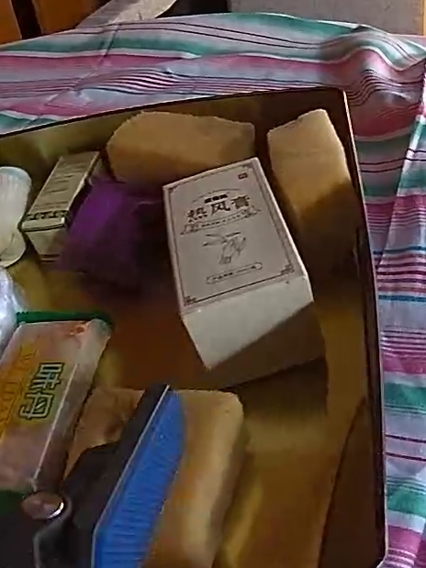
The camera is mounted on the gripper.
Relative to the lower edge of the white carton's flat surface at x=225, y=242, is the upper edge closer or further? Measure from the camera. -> Further.
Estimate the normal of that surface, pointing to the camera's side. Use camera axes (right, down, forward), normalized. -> (-0.26, -0.70, -0.67)
